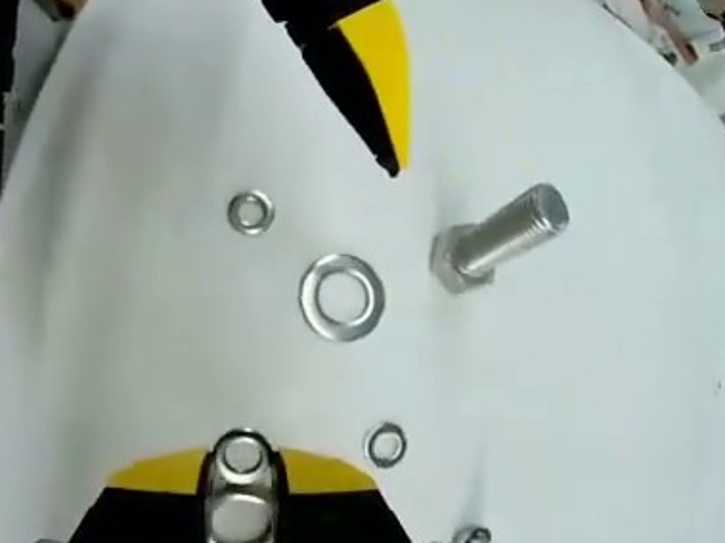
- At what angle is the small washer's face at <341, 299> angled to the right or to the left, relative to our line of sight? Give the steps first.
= Normal (right, down, forward): x=0.33, y=-0.26, z=-0.91
Result: 17° right
